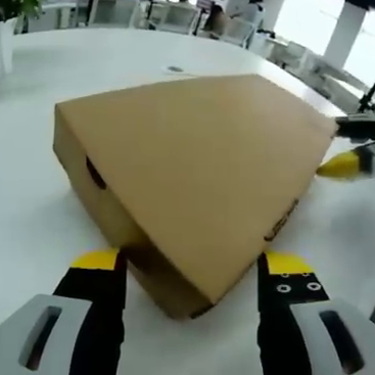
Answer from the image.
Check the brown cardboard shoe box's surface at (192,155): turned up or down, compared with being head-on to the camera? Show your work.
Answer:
Normal (right, down, forward): [0.25, -0.59, -0.77]
Result: up
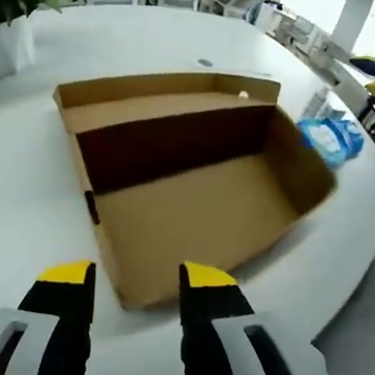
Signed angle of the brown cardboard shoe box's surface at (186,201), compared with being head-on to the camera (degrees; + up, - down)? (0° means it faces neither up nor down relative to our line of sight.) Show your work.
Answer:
Normal (right, down, forward): [0.30, -0.47, -0.83]
Result: 26
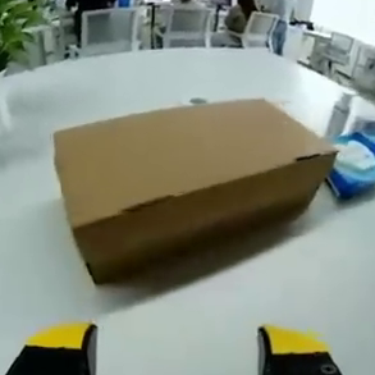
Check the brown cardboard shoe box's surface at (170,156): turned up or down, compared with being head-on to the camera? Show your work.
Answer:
Normal (right, down, forward): [0.06, -0.75, -0.66]
Result: up
